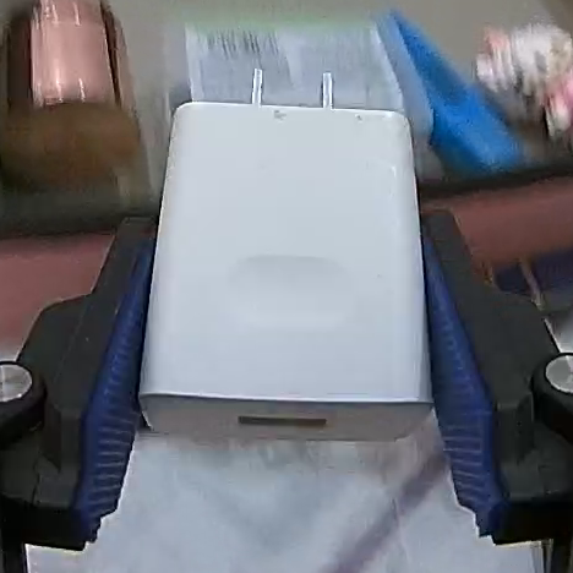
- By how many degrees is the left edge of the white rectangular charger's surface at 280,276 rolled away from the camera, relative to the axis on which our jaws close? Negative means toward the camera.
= 0
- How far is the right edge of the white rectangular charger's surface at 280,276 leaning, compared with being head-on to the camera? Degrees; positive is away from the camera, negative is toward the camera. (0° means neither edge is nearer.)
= 1
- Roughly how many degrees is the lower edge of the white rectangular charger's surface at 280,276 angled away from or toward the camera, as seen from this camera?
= Toward by 24°
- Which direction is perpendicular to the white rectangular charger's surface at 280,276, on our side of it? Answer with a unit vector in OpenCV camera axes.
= x=0.03, y=-0.39, z=-0.92
